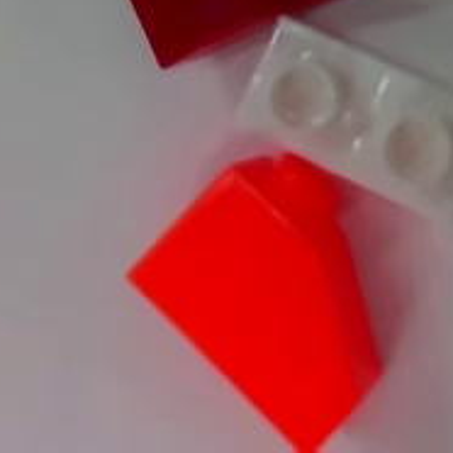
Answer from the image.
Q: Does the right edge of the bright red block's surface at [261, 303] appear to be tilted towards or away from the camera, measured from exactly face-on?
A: Towards.
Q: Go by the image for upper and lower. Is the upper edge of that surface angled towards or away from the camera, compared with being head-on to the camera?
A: Towards.
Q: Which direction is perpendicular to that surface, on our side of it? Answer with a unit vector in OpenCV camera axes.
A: [-0.23, 0.12, -0.97]
